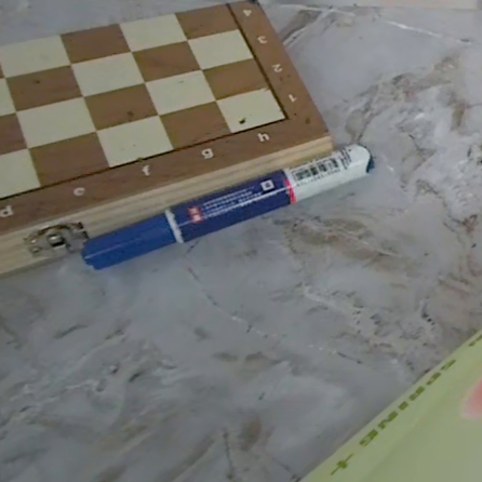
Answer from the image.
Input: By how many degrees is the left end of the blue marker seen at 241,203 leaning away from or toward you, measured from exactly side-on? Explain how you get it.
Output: Ends: left 83,259; right 371,158
Axis, right to left (right, down, forward): (-0.93, 0.36, -0.01)
Result: 1 degree toward me
